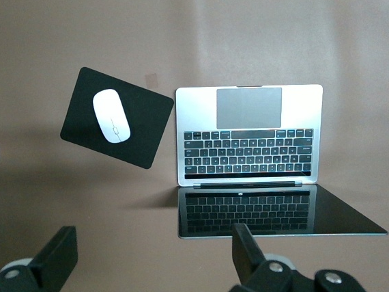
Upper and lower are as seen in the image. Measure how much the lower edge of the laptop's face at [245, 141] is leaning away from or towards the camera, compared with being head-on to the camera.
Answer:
away from the camera by 11 degrees
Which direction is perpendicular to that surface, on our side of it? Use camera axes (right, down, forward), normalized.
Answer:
[0.06, 0.20, -0.98]
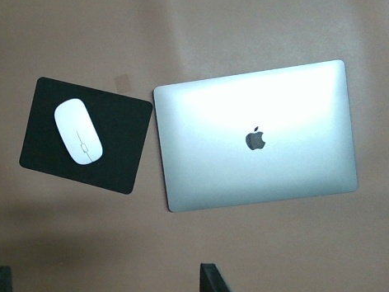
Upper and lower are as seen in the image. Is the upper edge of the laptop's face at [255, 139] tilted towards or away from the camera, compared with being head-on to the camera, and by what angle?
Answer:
towards the camera by 1 degree
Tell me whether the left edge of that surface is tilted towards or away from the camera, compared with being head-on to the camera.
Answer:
towards the camera
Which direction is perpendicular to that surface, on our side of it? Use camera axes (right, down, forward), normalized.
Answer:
[0.10, 0.03, -0.99]
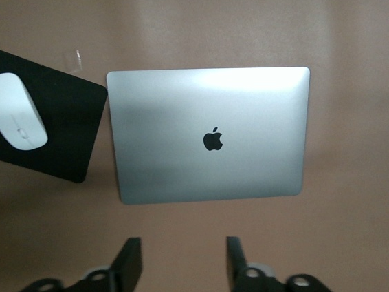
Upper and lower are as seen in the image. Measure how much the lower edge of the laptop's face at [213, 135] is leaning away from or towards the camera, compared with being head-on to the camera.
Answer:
away from the camera by 12 degrees
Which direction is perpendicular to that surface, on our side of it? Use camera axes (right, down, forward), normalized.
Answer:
[0.05, 0.25, -0.97]
